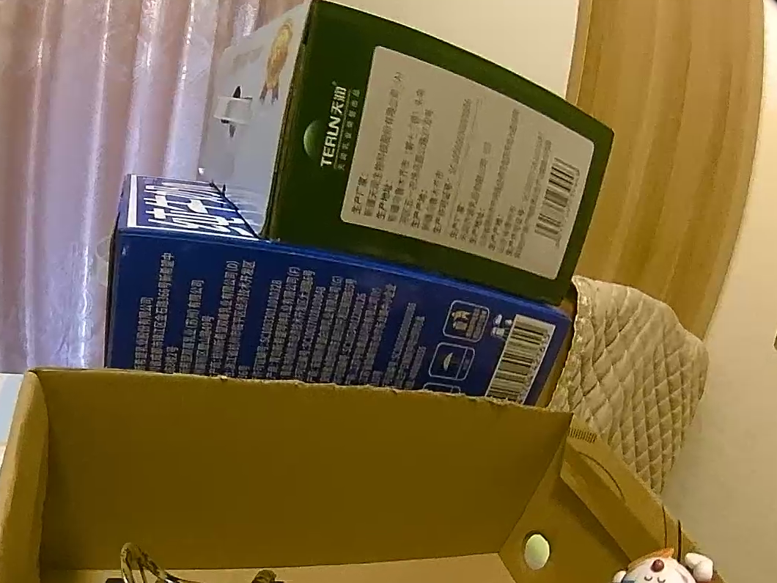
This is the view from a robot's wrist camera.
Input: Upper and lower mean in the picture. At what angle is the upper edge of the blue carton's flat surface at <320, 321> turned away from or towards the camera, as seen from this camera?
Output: towards by 23 degrees
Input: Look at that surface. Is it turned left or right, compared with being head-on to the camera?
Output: right
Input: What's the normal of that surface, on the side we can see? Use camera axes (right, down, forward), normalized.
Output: [0.40, 0.33, -0.85]
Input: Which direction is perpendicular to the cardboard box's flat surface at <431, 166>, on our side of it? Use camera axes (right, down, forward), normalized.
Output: [0.40, 0.34, -0.85]
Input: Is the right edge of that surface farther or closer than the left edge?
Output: farther
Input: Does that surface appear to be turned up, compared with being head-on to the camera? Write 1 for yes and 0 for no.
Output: 0
